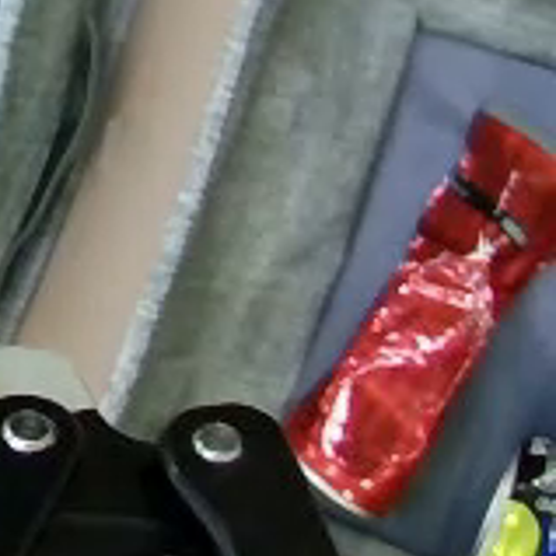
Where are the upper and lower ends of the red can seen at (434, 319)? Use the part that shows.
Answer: (532, 137) and (321, 493)
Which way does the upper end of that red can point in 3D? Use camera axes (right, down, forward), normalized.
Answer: [0.55, -0.83, 0.09]
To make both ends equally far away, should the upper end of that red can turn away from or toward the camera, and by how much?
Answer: Turn it 8 degrees toward the camera
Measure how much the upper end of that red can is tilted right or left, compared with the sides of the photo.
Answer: 31 degrees right
